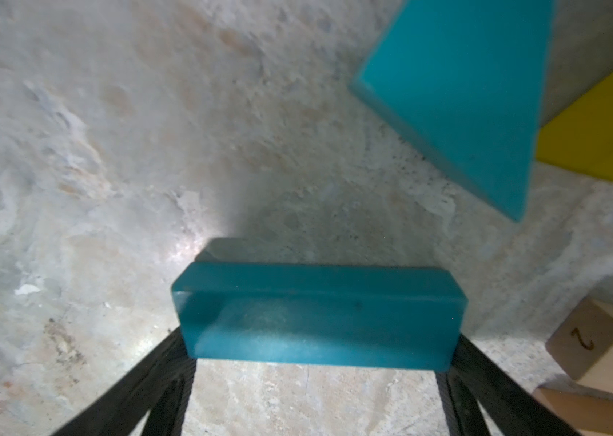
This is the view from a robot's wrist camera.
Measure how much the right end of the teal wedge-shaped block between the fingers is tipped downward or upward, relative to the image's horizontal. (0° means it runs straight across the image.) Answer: downward by 1 degree
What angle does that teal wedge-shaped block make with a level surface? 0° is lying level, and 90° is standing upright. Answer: 2 degrees
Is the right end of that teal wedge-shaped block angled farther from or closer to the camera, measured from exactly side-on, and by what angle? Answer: closer to the camera by 5 degrees
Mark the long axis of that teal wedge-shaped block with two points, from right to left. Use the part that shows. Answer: (470, 321) and (166, 314)
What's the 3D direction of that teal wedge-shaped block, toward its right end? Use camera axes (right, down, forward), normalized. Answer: x=0.99, y=-0.01, z=-0.11
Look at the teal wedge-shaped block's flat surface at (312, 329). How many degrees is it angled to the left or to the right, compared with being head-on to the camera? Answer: to the left by 6 degrees
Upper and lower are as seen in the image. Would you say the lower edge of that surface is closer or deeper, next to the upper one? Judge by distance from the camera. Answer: deeper
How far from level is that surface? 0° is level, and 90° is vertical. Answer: 3 degrees
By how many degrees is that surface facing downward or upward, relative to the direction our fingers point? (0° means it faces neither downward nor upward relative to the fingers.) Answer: upward by 5 degrees
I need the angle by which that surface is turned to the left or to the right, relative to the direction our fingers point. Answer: to the left by 4 degrees
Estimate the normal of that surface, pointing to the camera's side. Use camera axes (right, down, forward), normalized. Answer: x=-0.10, y=0.36, z=-0.93
